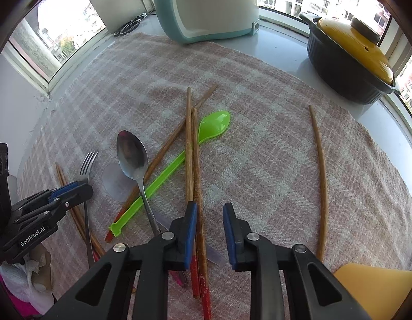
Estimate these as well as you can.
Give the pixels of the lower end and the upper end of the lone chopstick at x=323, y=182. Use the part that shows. x=318, y=262 and x=309, y=104
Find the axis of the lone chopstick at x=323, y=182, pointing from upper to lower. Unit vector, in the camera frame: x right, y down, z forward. [-0.09, 0.95, -0.31]
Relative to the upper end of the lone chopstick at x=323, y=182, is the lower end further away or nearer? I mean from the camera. nearer
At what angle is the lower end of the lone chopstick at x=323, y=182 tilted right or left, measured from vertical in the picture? right by 3°
